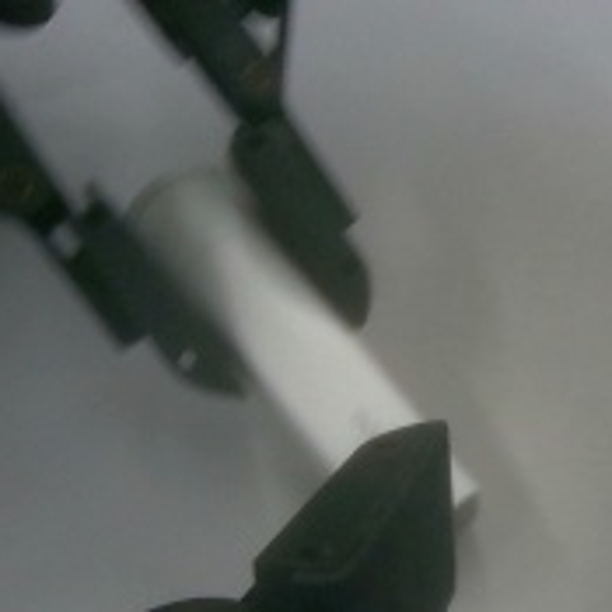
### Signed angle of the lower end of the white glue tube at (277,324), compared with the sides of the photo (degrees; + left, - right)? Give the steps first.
Ends: lower (378,450); upper (162,181)
Result: -39

